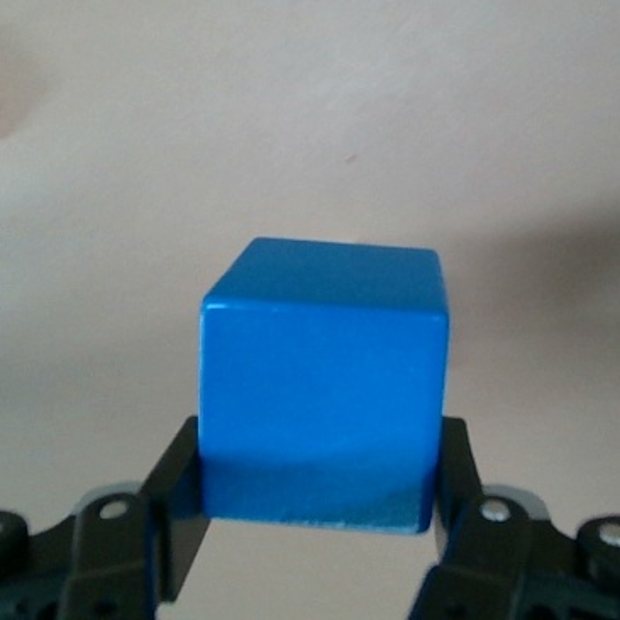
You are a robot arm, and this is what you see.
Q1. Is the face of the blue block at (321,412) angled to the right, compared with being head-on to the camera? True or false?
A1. False.

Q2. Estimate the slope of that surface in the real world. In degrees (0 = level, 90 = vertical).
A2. 11°.

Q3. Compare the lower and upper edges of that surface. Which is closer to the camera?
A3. The upper edge.

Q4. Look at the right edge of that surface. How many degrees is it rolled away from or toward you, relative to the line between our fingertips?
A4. 4° toward me.

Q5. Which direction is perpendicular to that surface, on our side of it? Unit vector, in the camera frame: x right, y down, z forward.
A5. [-0.15, 0.24, -0.96]

